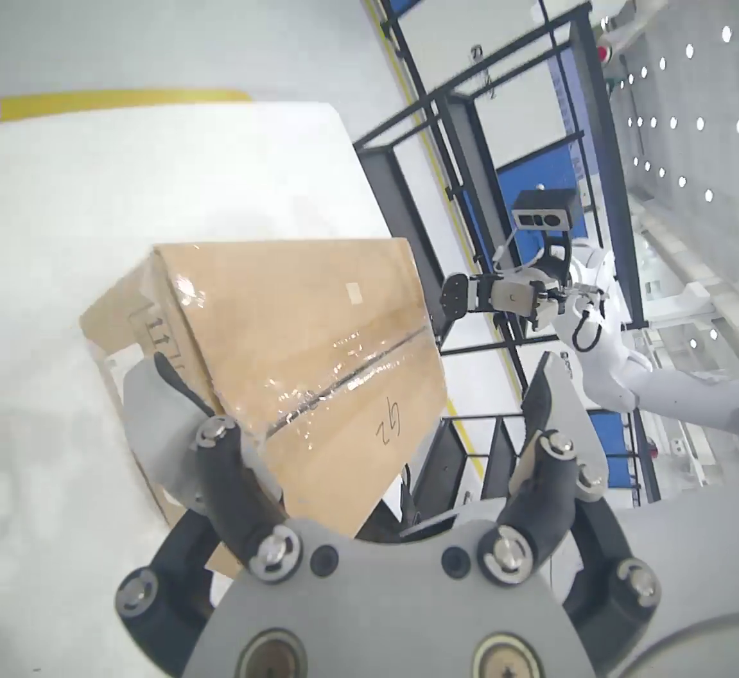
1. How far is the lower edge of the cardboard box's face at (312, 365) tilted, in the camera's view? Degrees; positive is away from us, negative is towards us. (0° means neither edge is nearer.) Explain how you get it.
Normal (right, down, forward): x=0.80, y=-0.15, z=-0.59
Result: -7
